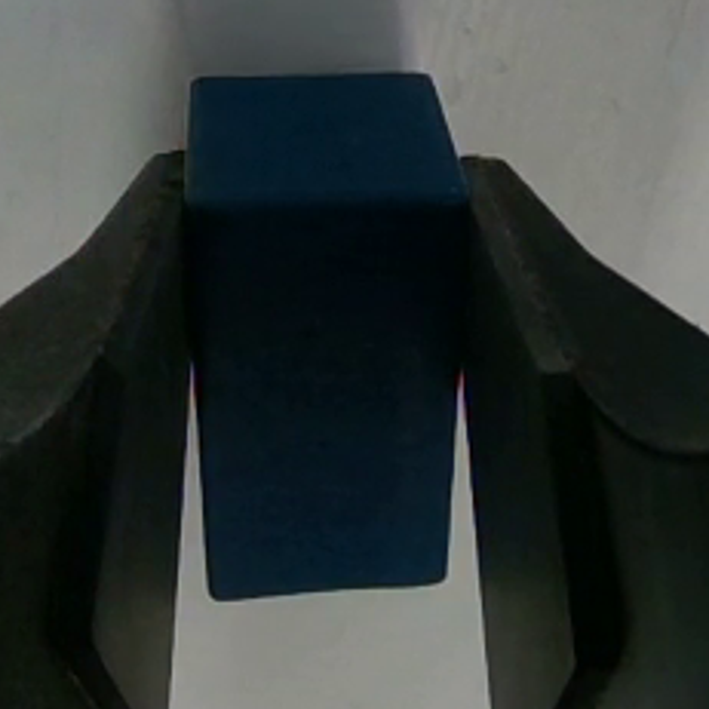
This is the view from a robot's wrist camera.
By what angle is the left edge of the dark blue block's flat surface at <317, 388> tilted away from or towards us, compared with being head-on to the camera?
Towards us by 5°.
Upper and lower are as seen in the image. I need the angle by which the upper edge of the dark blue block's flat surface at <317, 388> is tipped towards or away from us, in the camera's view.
Towards us by 39°.
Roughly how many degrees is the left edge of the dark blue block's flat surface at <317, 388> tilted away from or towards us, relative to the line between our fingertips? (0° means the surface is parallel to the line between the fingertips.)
Towards us by 5°.
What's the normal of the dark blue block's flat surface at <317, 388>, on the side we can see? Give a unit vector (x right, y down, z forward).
(0.09, 0.60, -0.79)
